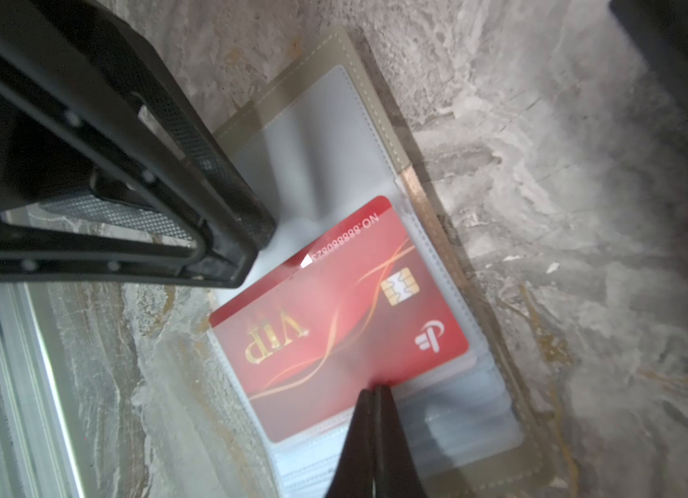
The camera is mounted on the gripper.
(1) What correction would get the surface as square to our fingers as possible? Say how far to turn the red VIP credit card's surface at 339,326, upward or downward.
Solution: Turn it down by 25°
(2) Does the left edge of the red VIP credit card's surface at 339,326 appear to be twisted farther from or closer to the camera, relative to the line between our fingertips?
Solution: Farther
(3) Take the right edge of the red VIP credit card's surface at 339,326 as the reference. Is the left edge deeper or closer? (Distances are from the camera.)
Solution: Deeper
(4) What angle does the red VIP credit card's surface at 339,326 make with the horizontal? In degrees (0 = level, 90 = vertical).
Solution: 5°
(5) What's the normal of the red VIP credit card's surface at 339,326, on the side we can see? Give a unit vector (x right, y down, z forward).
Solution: [-0.34, 0.05, -0.94]
